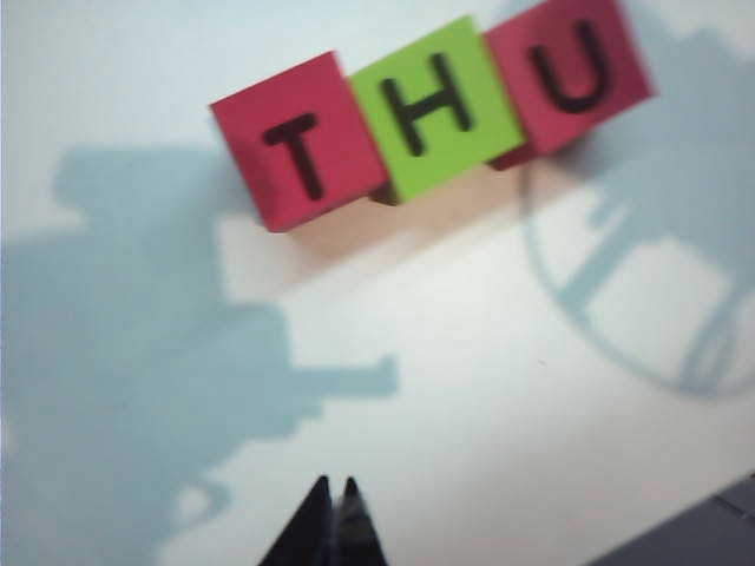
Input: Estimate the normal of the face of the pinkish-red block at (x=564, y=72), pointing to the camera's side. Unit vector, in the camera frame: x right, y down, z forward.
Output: x=0.03, y=0.12, z=-0.99
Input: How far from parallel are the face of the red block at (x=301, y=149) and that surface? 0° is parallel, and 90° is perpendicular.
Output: 1°.
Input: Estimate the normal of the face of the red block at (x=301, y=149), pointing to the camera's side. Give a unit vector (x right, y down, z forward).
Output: x=0.03, y=0.11, z=-0.99
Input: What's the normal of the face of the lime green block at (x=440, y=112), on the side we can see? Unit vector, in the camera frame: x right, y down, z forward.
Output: x=0.03, y=0.12, z=-0.99
